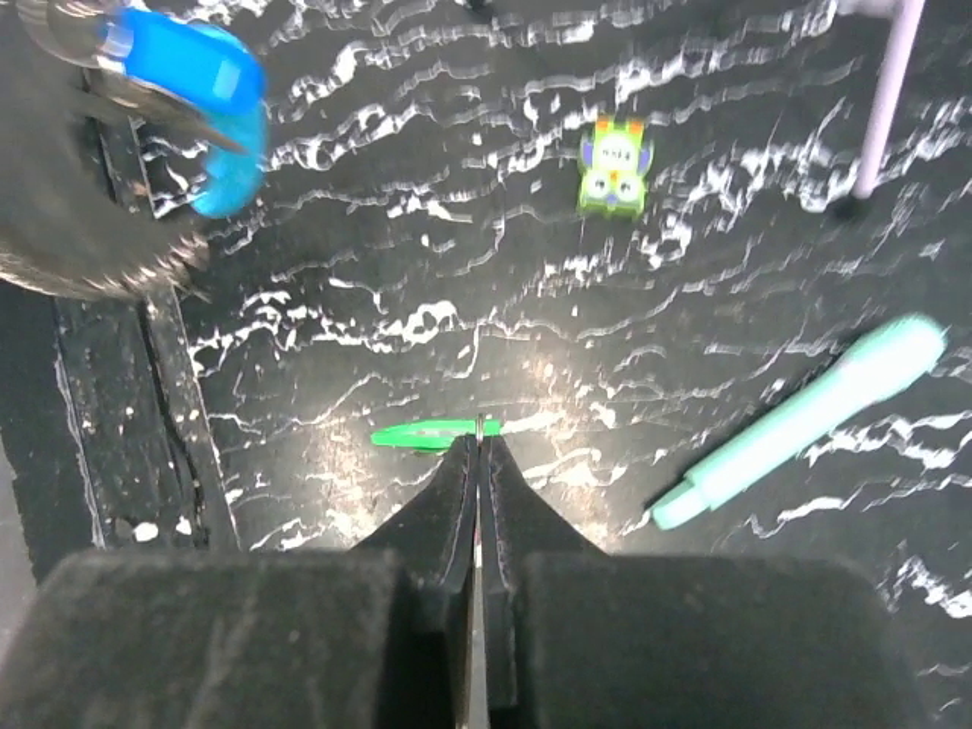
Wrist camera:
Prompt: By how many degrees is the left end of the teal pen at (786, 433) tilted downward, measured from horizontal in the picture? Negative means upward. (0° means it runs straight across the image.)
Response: 35

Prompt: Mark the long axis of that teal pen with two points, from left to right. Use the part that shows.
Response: (655, 523) and (940, 326)

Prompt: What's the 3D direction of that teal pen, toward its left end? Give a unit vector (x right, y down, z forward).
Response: (-0.82, 0.57, 0.00)

